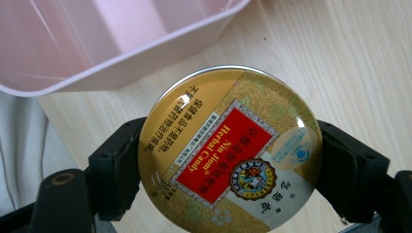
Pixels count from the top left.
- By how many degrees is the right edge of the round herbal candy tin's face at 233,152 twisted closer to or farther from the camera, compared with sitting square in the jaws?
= Closer by 1 degree
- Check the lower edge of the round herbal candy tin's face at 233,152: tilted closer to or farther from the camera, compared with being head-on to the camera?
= Farther
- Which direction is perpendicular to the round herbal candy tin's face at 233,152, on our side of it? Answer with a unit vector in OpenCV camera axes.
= x=-0.01, y=0.21, z=-0.98
